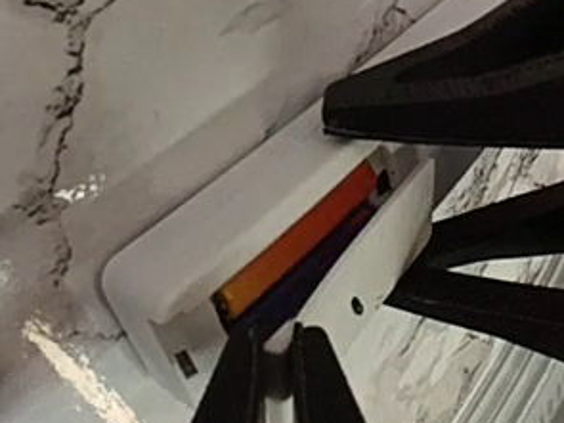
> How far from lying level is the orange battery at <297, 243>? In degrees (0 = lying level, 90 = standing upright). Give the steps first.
Ends: left <217, 314>; right <374, 170>
Axis, right to left (right, down, forward): (-0.67, 0.59, -0.45)
Up: (0.71, 0.23, -0.67)
Result: 2°.
